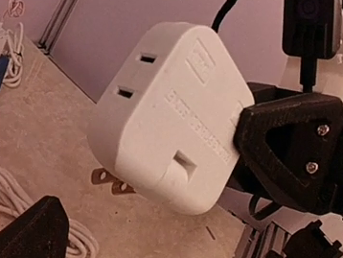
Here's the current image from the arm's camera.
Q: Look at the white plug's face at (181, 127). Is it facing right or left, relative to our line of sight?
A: right
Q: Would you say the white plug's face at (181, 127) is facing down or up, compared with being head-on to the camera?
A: down
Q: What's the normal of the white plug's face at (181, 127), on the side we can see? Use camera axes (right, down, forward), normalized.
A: [0.71, 0.28, -0.64]
